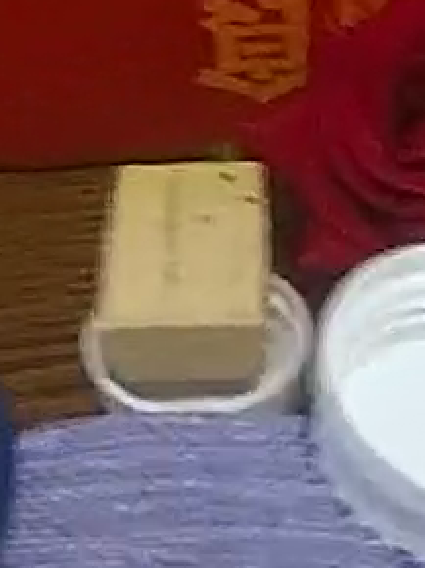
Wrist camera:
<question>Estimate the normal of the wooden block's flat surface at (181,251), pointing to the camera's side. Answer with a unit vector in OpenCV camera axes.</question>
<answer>[-0.11, -0.69, -0.72]</answer>
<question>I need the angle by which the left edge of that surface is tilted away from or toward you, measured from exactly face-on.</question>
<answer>Away by 10°</answer>
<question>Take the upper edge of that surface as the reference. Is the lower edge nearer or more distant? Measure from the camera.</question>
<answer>Nearer</answer>
